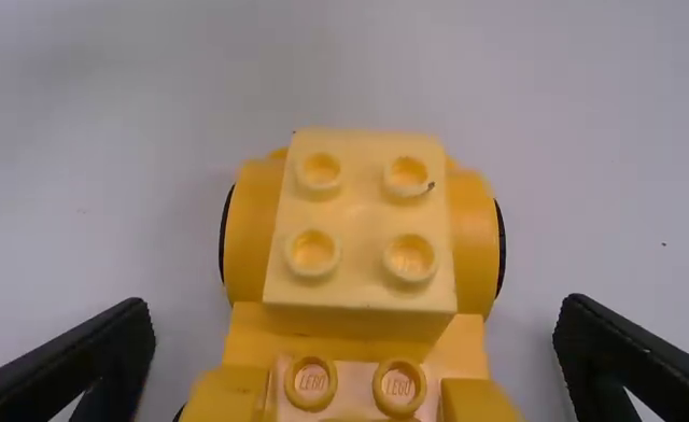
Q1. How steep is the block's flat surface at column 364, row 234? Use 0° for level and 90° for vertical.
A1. 4 degrees

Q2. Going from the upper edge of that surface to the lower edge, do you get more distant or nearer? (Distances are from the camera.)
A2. nearer

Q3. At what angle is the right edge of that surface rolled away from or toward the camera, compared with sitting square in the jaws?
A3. 1 degree away from the camera

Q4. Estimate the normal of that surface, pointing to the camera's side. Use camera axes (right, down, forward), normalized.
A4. [-0.01, -0.44, -0.90]

